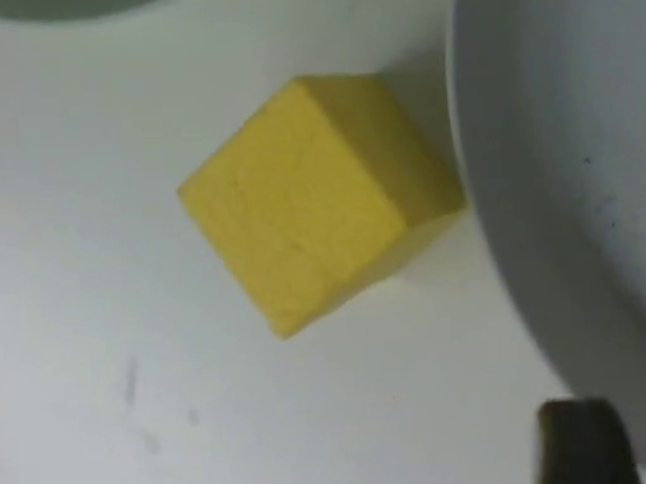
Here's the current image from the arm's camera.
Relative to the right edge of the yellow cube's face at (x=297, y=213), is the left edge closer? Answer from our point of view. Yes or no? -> no
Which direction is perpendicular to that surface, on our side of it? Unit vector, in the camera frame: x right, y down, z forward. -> (-0.43, 0.14, -0.89)
